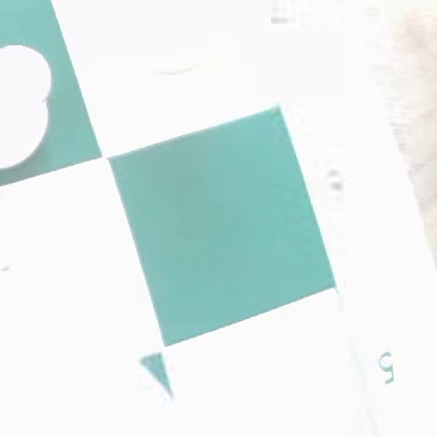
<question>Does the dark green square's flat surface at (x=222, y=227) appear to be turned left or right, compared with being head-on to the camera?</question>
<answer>Right</answer>
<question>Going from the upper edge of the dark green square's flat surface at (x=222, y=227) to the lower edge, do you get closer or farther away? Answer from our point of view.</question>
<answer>Closer</answer>
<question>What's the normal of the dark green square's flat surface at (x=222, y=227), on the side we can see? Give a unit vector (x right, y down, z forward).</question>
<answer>[0.29, -0.20, -0.94]</answer>
